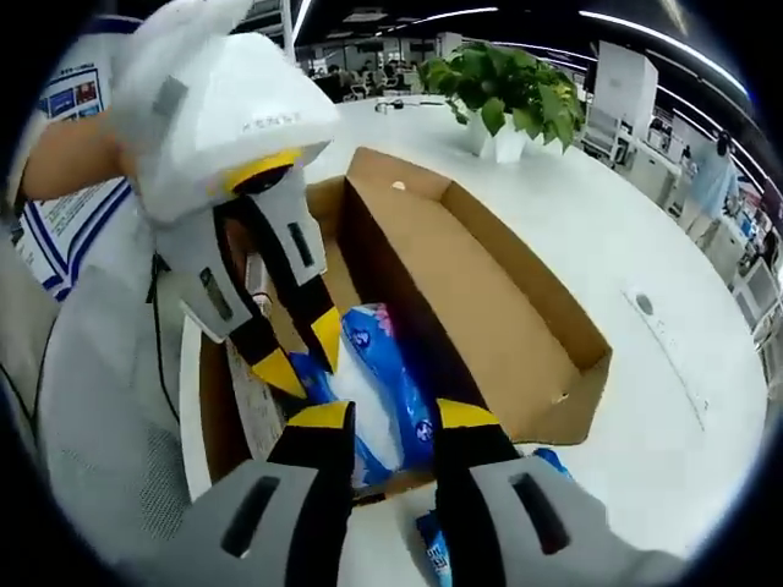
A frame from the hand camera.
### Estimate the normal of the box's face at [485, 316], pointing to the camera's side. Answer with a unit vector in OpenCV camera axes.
[0.43, -0.70, -0.58]

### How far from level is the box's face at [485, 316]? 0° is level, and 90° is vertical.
30°

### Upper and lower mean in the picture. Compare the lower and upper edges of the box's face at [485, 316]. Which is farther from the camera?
the upper edge

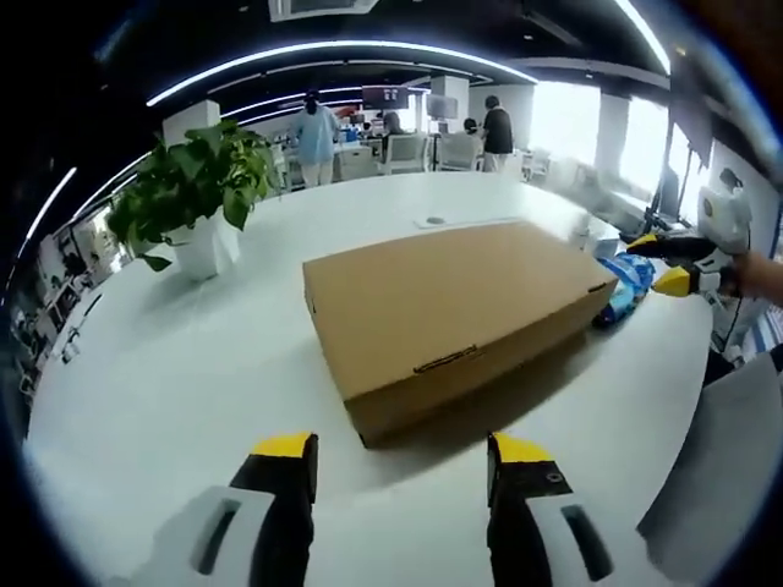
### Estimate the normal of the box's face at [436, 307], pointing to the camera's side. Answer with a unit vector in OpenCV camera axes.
[-0.05, -0.79, -0.61]

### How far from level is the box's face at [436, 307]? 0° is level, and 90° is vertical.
1°

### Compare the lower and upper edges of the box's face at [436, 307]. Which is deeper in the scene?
the upper edge

